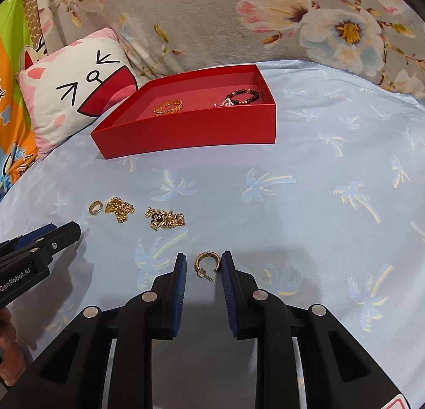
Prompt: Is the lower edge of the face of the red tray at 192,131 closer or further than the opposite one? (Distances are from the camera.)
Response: further

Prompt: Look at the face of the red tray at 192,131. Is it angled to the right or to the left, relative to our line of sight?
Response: to the left

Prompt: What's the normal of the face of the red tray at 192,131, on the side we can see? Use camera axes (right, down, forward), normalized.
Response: [-0.12, 0.78, -0.62]

